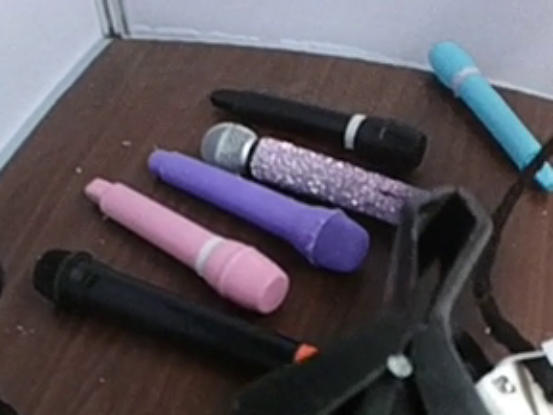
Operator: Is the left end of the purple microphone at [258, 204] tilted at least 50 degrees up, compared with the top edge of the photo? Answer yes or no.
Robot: no
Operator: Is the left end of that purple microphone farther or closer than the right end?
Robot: farther
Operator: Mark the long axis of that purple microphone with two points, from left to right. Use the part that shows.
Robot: [151, 155] and [363, 256]
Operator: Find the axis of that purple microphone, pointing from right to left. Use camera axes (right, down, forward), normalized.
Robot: [-0.75, -0.37, 0.55]
